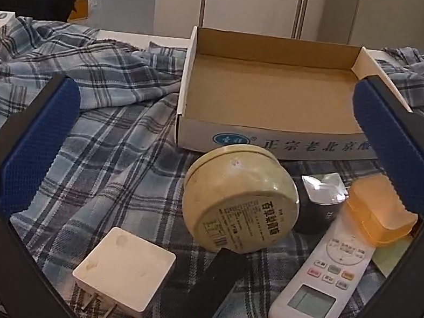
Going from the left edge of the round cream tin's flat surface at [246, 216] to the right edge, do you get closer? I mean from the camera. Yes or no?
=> No
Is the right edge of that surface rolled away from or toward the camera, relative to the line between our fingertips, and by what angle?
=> 8° away from the camera
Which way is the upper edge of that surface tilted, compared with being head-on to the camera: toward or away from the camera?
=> Toward the camera
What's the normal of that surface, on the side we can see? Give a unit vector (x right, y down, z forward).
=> x=0.13, y=0.61, z=-0.78
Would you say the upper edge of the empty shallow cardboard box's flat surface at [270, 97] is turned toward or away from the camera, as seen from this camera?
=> Away from the camera
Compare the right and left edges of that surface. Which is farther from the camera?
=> The right edge
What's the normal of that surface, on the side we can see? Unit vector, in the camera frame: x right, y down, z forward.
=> x=0.14, y=-0.65, z=-0.75
